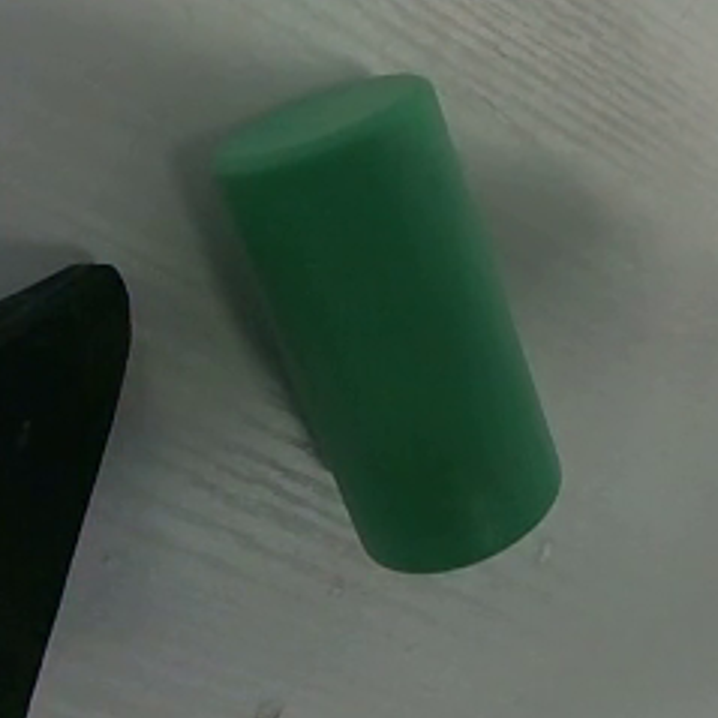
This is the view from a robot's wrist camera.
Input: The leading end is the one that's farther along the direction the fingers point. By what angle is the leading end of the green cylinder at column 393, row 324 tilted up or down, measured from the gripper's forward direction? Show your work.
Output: Ends: upper column 320, row 93; lower column 469, row 564
Axis, lower to upper (right, down, forward): (-0.29, -0.87, -0.40)
Fingers: (0.08, -0.85, 0.53)
Result: Up by 59°.
